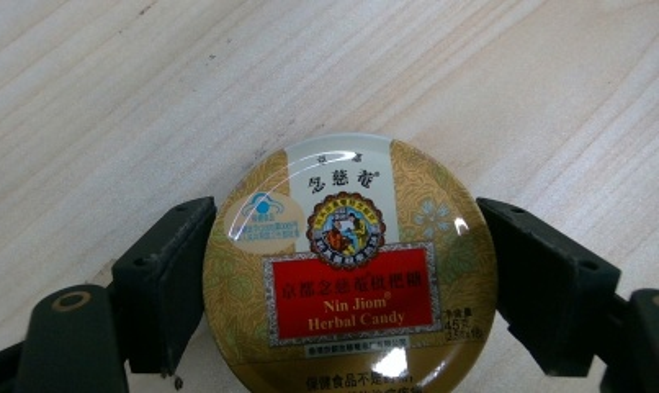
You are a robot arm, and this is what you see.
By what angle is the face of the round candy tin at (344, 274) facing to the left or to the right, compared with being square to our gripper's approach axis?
0 degrees
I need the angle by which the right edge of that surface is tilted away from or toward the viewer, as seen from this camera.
5 degrees away
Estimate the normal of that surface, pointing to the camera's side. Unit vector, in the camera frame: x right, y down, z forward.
[0.05, -0.05, -1.00]
